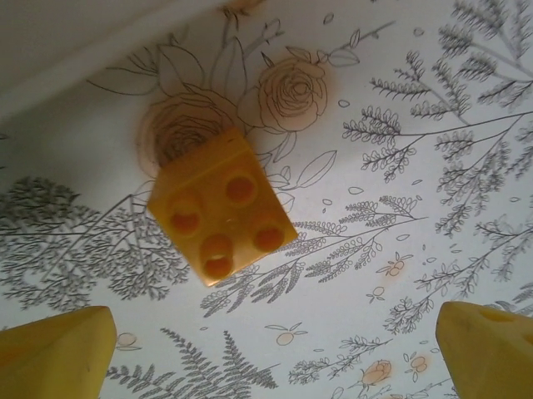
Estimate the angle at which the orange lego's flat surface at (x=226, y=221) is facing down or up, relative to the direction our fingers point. up by 11°
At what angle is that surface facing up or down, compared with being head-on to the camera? down by 18°
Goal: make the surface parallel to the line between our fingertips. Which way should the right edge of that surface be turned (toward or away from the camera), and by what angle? turn it toward the camera by 11°
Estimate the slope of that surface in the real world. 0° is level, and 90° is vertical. 6°
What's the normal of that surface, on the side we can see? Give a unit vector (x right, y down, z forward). x=0.18, y=0.25, z=-0.95
